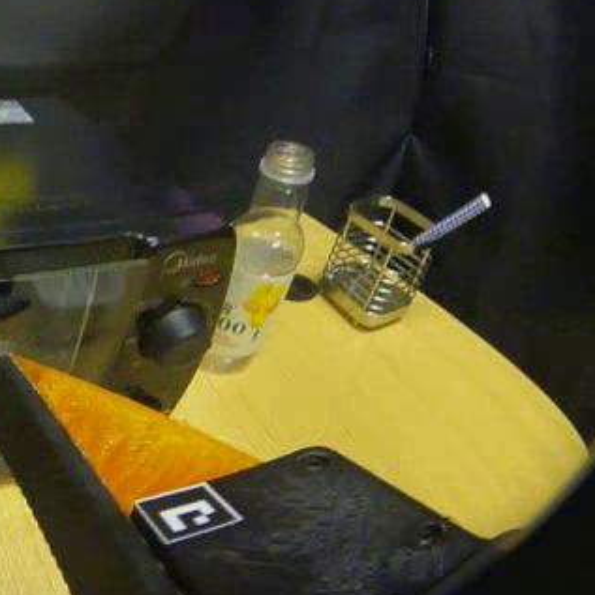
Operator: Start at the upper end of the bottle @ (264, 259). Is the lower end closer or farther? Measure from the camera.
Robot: Farther.
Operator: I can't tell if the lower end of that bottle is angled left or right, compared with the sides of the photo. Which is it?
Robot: Left.
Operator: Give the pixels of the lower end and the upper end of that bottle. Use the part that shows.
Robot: (222, 375) and (291, 141)
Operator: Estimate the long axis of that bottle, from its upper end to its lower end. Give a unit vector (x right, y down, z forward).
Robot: (-0.26, 0.87, 0.42)
